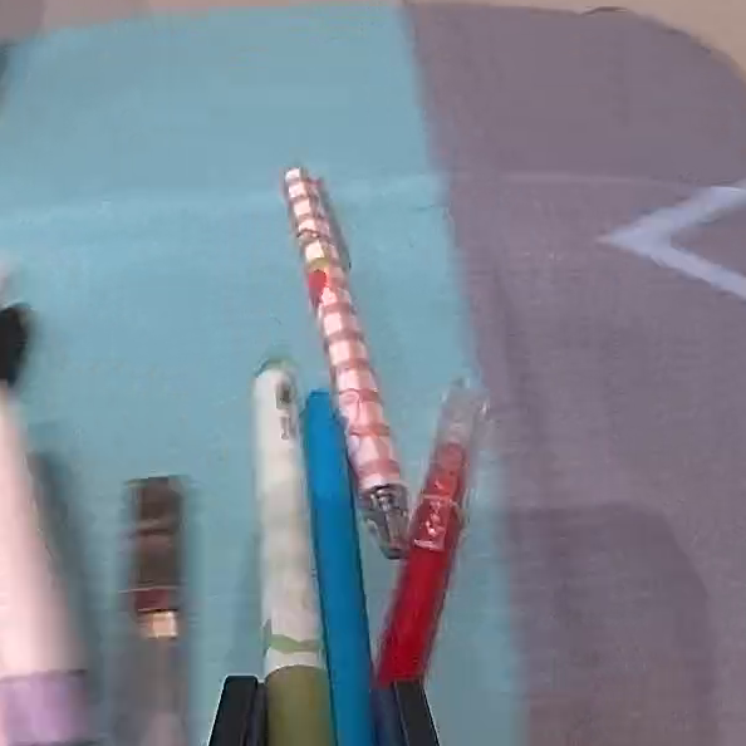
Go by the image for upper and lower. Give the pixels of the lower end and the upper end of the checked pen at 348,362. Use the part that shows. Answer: 399,558 and 296,166
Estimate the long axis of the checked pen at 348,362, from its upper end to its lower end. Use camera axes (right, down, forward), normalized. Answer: [0.19, 0.65, -0.74]
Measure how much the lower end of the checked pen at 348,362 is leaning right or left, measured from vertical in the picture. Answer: right by 15 degrees
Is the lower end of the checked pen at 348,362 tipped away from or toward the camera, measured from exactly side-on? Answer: toward
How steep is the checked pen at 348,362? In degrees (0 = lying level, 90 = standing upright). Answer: 5 degrees
